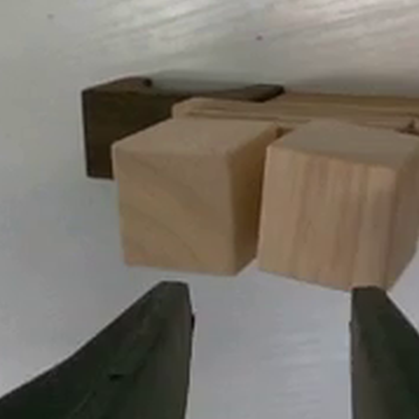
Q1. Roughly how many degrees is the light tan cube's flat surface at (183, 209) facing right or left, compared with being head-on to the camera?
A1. Left by 29°.

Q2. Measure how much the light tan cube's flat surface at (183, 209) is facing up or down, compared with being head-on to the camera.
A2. Down by 18°.

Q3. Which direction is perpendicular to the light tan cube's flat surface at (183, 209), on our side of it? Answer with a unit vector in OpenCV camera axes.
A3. [-0.44, 0.28, -0.85]

